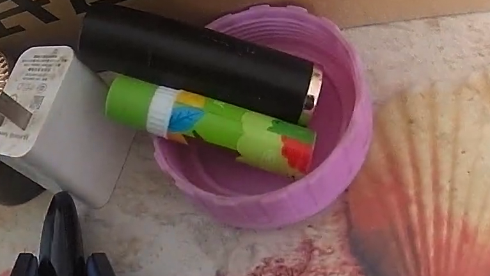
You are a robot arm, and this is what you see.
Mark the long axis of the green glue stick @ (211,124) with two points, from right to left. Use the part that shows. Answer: (312,157) and (108,93)
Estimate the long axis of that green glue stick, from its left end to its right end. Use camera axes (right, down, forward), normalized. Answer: (0.95, 0.30, -0.08)
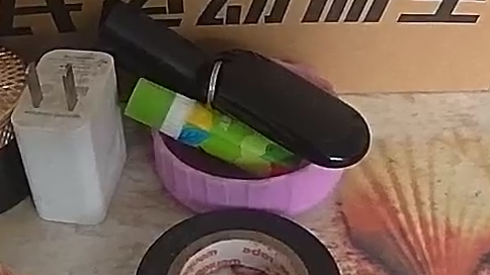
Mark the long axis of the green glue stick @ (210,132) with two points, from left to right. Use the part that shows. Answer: (129,95) and (291,170)
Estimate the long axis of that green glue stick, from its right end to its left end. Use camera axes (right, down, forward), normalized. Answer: (-0.90, -0.42, -0.07)
